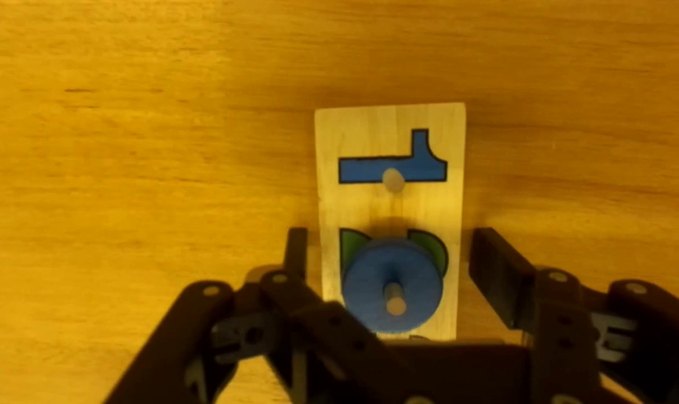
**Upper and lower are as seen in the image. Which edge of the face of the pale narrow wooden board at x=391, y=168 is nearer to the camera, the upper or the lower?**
upper

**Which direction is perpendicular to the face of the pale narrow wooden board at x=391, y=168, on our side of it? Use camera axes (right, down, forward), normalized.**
[-0.05, 0.25, -0.97]

